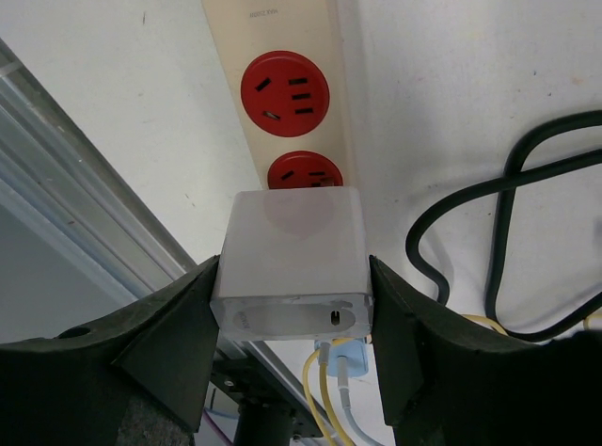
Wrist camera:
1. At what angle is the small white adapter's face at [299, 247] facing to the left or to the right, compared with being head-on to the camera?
Left by 7 degrees
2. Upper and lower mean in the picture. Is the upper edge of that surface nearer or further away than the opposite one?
Further away
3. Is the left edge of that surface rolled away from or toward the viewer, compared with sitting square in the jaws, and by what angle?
Away by 4 degrees
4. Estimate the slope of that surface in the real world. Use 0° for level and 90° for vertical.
88 degrees
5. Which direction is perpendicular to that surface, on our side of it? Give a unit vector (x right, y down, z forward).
[-0.08, -0.71, -0.70]
